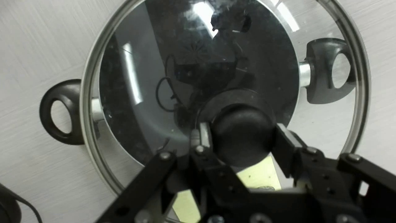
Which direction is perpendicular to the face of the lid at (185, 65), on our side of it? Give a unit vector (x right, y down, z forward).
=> (0.06, 0.24, -0.97)
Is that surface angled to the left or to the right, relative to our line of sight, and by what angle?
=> right by 1°
